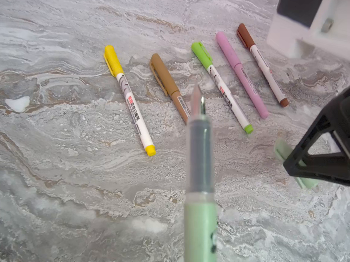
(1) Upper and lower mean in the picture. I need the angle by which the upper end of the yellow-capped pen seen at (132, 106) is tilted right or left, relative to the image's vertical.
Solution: 23° left
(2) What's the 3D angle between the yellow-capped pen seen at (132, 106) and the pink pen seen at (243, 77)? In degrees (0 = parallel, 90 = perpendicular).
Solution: 1°
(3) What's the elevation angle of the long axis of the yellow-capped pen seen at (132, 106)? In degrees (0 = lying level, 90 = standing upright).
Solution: 0°
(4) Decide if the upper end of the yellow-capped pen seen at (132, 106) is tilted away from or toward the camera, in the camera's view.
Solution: away from the camera
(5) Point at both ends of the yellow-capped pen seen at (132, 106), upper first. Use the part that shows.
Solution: (106, 45) and (153, 155)
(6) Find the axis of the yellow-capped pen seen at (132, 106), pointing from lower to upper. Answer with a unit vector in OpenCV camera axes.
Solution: (-0.39, -0.79, 0.47)
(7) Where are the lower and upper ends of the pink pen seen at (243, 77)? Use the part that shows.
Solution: (266, 117) and (217, 32)
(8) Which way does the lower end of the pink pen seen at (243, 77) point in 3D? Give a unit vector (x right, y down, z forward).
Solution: (0.39, 0.81, -0.45)
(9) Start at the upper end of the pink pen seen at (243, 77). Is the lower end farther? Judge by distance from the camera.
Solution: nope
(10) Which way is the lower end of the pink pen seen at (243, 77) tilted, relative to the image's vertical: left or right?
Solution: right
